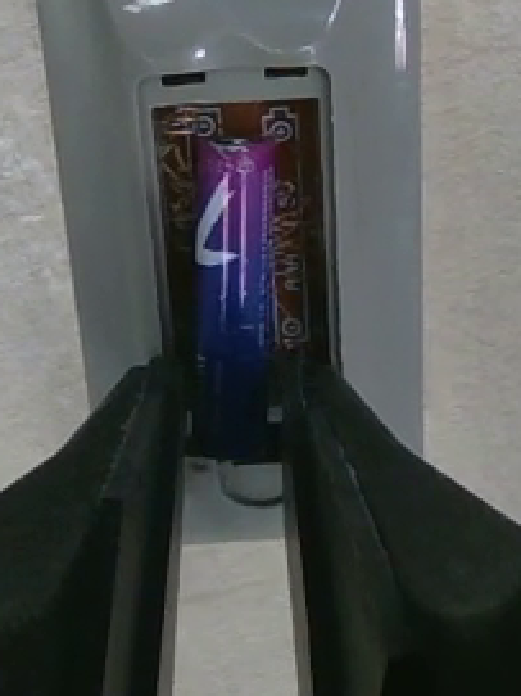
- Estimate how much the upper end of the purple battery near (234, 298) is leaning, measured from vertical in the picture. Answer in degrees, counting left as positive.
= -2
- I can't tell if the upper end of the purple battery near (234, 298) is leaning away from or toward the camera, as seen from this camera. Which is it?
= Toward the camera.
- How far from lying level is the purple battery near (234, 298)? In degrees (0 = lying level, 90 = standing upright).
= 10°.
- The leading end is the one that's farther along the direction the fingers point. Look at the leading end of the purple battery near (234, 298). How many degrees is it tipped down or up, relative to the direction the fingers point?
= 55° up.
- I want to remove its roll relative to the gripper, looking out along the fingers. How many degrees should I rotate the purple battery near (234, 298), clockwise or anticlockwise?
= Turn it 3° anticlockwise.
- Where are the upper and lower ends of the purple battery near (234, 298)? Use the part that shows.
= (241, 140) and (228, 460)
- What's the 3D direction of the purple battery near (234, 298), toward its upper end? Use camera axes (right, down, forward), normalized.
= x=0.05, y=-0.93, z=-0.36
